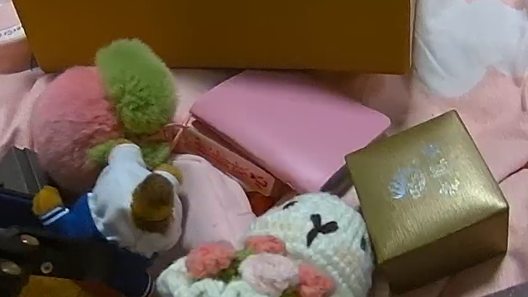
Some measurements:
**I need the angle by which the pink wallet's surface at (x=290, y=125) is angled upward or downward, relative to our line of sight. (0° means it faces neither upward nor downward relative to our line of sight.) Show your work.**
Normal (right, down, forward): [-0.08, -0.72, -0.69]
Result: Up by 49 degrees.

